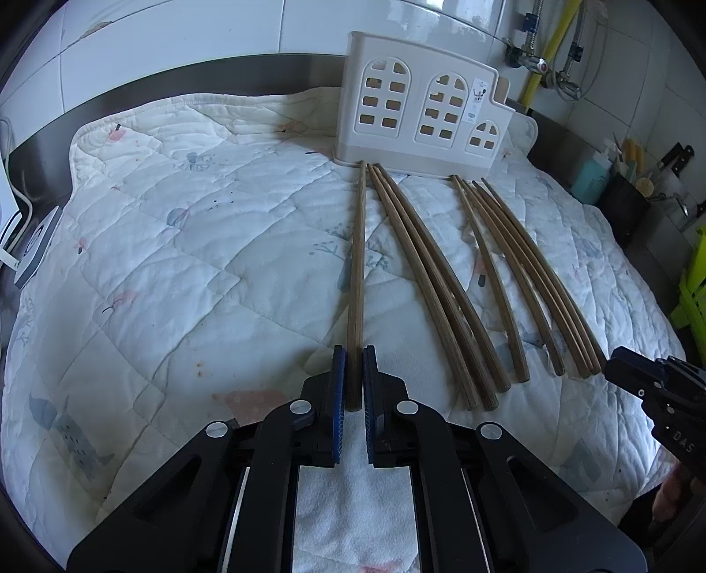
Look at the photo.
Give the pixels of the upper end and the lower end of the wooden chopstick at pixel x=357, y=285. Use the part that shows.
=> x=362, y=161 and x=351, y=410
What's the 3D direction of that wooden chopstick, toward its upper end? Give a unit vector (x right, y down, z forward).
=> [0.05, -0.77, 0.64]
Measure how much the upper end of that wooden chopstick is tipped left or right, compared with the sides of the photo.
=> Right by 3°
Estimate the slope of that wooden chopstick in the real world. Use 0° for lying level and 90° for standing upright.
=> 0°
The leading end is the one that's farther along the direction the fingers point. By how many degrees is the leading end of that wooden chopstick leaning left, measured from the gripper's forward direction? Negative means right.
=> -3
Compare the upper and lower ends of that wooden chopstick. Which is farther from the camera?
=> The upper end
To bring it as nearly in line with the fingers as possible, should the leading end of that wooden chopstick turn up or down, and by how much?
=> Turn it down by 34°
